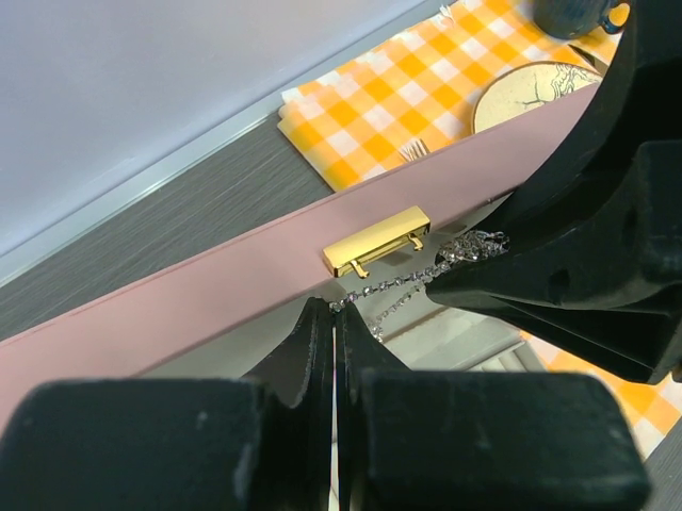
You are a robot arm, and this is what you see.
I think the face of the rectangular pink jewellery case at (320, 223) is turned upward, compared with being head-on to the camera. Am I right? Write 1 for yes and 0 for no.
1
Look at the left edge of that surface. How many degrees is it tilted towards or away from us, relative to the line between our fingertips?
1 deg towards us
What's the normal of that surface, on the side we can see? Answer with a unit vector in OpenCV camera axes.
x=0.02, y=-0.40, z=-0.92
